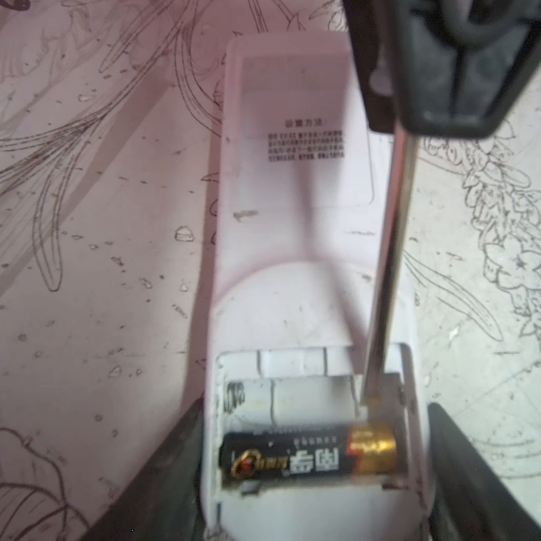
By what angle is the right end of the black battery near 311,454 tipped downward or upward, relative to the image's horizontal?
Up by 3°.
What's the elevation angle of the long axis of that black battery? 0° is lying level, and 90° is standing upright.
3°.
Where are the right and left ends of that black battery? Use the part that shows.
401,449 and 219,458
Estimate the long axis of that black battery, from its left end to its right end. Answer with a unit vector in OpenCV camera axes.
x=1.00, y=-0.01, z=-0.06
